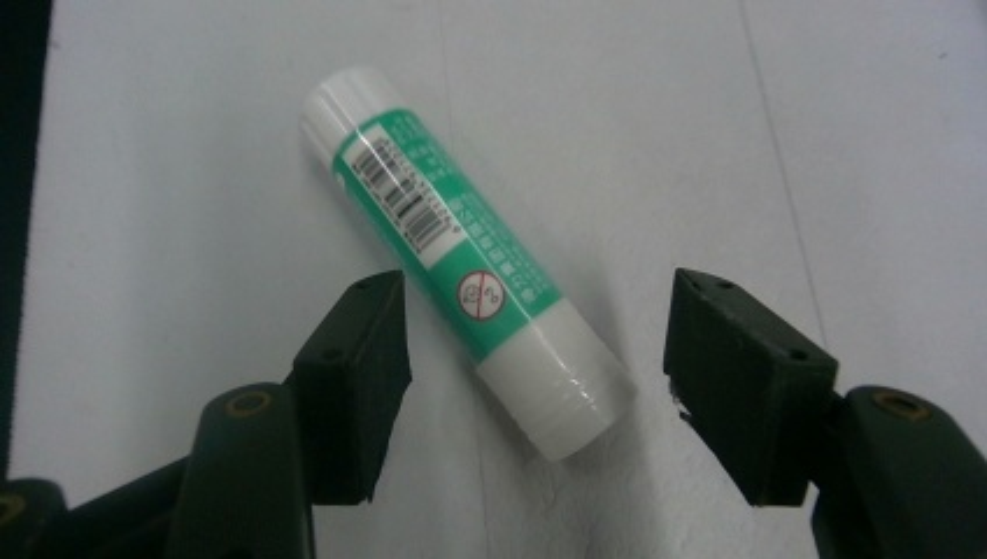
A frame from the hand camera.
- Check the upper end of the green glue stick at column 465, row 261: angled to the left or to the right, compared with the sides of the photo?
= Left
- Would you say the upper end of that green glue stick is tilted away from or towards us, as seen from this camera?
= Away
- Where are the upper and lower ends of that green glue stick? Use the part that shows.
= column 324, row 81 and column 600, row 433
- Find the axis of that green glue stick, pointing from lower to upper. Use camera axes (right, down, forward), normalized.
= x=-0.61, y=-0.78, z=0.12
